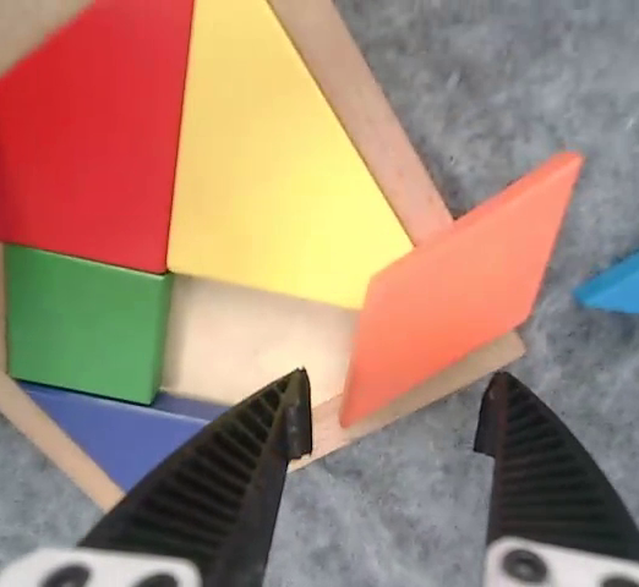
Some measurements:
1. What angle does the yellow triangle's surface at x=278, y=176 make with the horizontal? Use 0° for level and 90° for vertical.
2 degrees
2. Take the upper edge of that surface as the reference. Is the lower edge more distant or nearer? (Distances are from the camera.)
more distant
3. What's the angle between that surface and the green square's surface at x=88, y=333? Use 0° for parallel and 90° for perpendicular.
1 degree
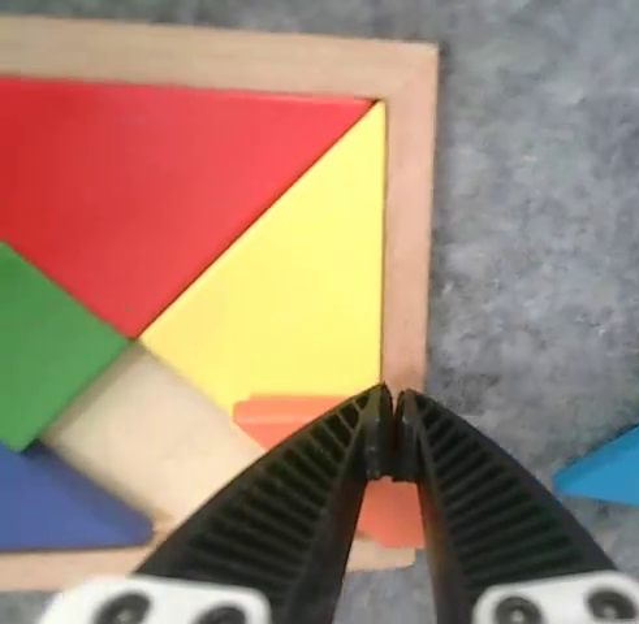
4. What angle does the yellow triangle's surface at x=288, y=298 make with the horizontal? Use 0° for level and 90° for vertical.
3 degrees
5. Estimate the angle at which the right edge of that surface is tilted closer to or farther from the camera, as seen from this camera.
7 degrees closer to the camera
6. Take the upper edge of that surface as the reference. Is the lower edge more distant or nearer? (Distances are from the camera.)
more distant
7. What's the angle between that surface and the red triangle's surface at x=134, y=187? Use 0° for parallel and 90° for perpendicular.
1 degree
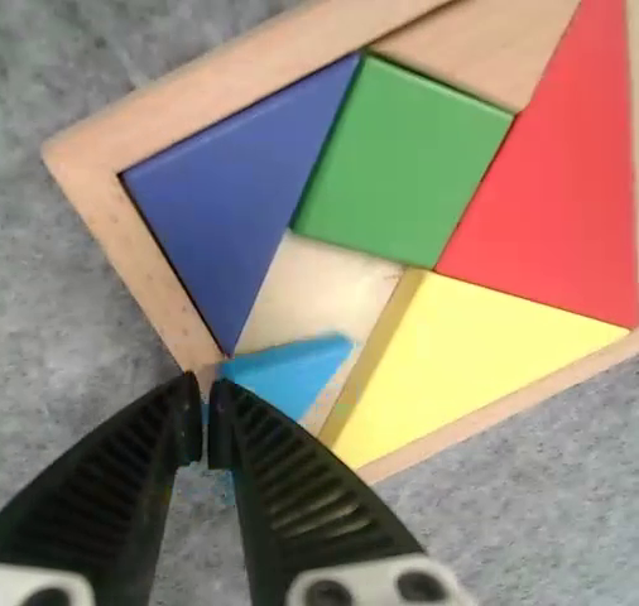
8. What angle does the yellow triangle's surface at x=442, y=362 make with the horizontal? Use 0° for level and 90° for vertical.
1 degree
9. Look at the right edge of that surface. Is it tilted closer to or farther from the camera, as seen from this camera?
farther from the camera
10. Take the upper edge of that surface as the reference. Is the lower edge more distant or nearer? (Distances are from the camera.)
more distant
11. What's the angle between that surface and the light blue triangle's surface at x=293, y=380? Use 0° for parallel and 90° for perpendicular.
5 degrees
